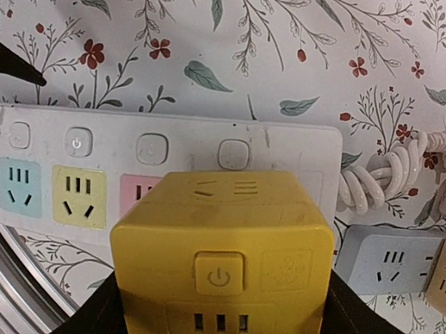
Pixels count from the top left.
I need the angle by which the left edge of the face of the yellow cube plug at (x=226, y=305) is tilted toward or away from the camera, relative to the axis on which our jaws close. Away from the camera by 2 degrees.
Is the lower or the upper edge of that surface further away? The lower edge.
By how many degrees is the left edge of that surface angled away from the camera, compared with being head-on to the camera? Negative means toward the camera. 2
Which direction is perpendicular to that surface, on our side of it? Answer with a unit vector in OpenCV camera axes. [-0.03, 0.16, -0.99]
